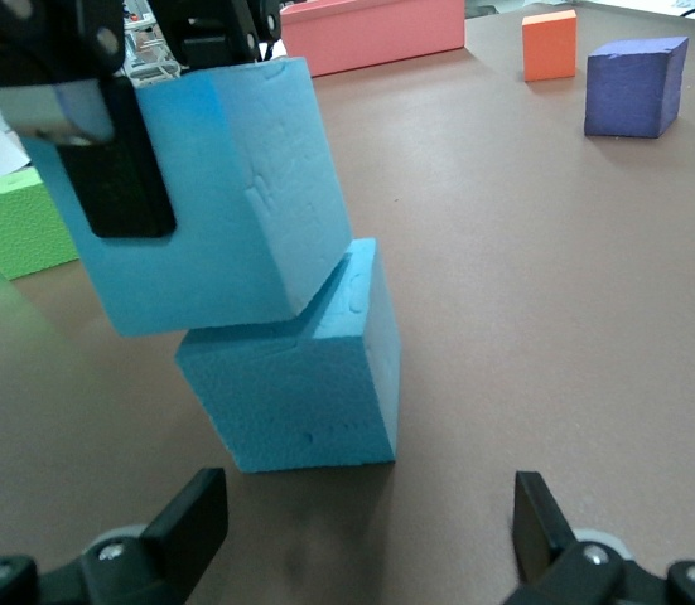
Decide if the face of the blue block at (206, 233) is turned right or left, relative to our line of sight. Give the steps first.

Normal (right, down, forward): [-0.14, 0.52, -0.84]
Result: Left.

